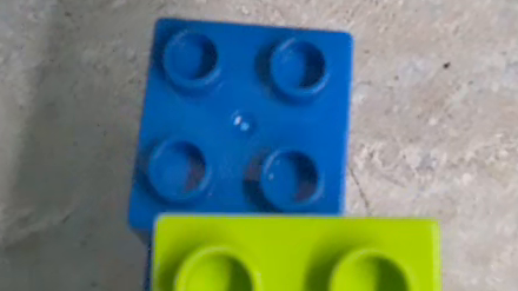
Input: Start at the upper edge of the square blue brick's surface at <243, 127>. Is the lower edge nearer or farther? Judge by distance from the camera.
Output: Nearer.
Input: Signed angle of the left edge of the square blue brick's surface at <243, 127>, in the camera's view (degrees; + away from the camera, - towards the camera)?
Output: 2
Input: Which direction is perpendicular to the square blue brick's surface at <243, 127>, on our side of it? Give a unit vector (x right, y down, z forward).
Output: [-0.01, -0.22, -0.98]
